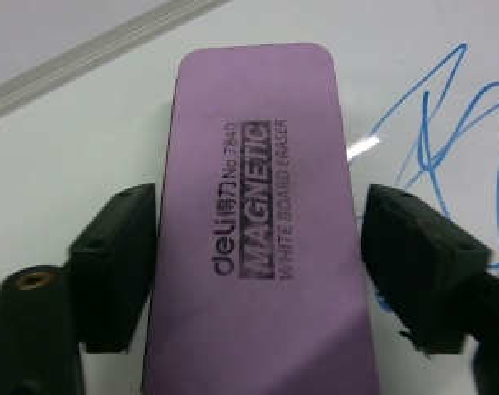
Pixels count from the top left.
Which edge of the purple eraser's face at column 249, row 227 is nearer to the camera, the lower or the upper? Lower
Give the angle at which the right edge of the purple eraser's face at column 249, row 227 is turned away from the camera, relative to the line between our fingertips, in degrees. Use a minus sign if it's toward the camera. -4
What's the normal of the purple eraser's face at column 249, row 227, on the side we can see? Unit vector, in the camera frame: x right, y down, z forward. [-0.01, -0.42, -0.91]
